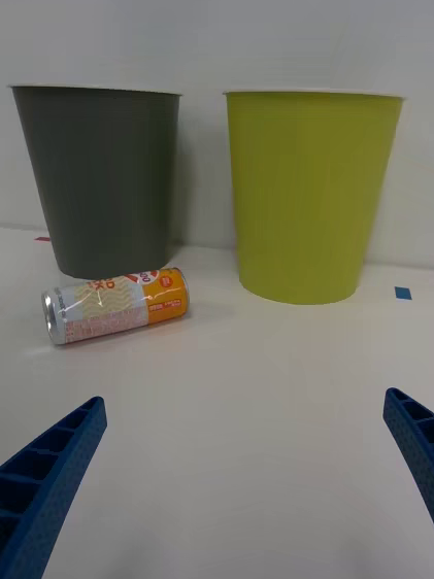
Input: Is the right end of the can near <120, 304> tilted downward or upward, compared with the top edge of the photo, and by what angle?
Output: up by 12°
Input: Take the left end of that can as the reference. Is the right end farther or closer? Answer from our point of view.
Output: farther
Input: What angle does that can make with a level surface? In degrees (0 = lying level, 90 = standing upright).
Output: 1°
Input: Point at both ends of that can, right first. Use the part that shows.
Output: <187, 289> and <45, 321>
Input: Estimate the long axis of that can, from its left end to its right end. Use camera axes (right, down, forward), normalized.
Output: x=0.88, y=-0.20, z=0.43
